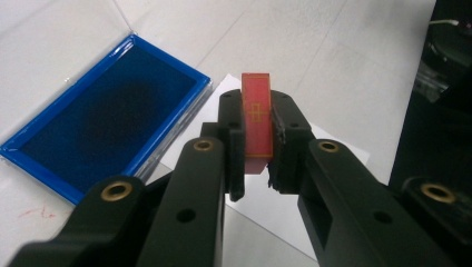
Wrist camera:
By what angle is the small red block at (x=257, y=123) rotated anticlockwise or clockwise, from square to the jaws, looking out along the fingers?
1 deg anticlockwise

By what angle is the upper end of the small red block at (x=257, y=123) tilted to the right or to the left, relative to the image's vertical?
2 deg left

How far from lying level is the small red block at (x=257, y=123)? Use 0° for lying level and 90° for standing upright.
10 deg

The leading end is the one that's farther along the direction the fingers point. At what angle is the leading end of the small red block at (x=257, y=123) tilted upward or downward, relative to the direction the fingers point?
59 deg up

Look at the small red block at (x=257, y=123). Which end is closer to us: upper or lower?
lower

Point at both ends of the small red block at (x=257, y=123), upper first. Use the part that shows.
(x=255, y=72) and (x=259, y=174)

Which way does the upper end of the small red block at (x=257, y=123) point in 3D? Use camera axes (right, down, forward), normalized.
(-0.01, -0.97, 0.23)

